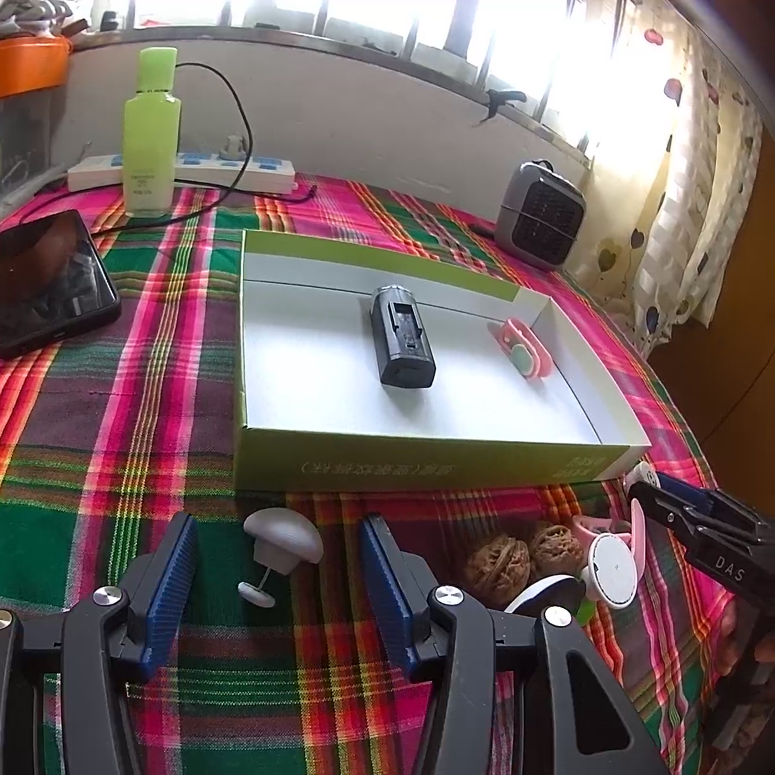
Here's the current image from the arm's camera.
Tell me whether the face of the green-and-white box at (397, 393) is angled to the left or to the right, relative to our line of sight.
To the right
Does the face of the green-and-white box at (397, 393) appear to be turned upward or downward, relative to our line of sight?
Upward
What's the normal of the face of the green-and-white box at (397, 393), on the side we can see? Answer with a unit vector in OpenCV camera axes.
(0.36, -0.67, -0.65)
